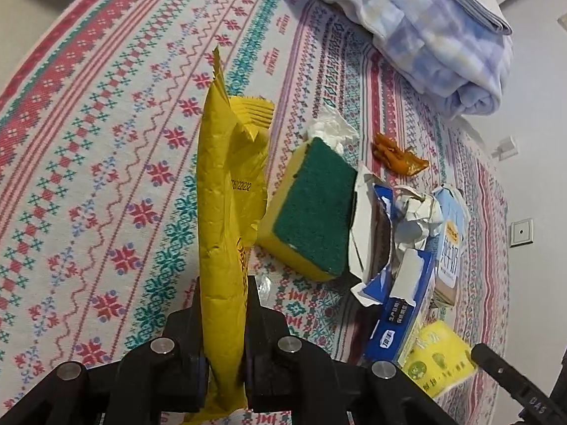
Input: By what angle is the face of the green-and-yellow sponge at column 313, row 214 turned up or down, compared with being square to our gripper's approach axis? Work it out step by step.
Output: Normal (right, down, forward): (0.53, -0.25, -0.81)
Fingers: (-0.18, -0.28, 0.94)
Result: Up by 32°.
